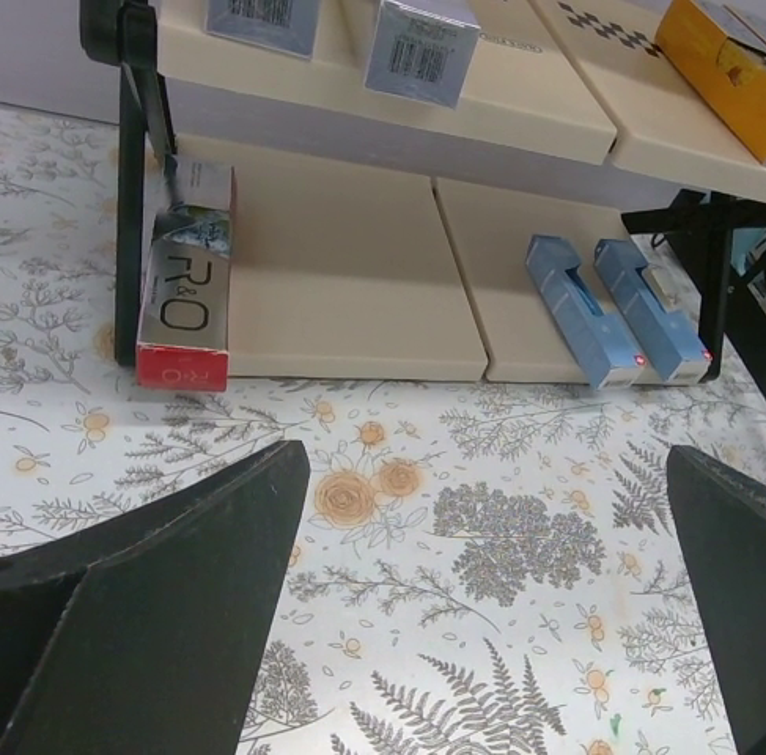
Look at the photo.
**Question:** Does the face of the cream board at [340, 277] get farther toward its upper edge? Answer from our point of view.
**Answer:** yep

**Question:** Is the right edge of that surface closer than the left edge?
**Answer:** nope

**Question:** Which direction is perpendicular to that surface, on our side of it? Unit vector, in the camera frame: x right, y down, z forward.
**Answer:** (0.24, -0.61, -0.76)

